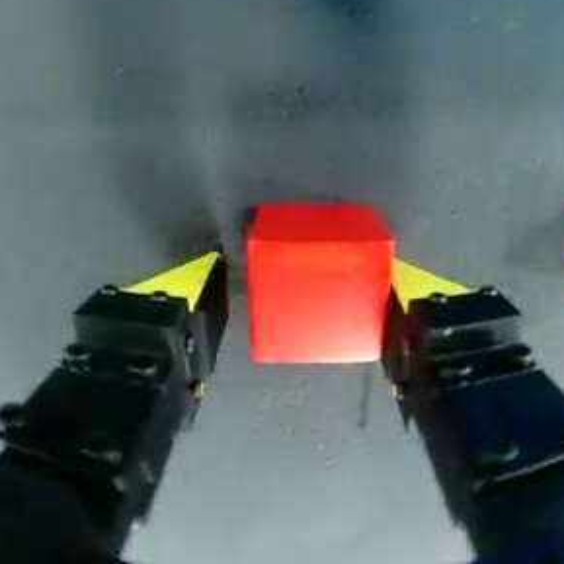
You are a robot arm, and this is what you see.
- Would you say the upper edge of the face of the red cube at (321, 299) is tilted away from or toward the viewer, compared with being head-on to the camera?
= toward
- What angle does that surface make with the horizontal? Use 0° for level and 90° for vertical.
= 3 degrees
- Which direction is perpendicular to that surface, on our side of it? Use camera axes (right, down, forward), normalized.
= [-0.01, 0.46, -0.89]
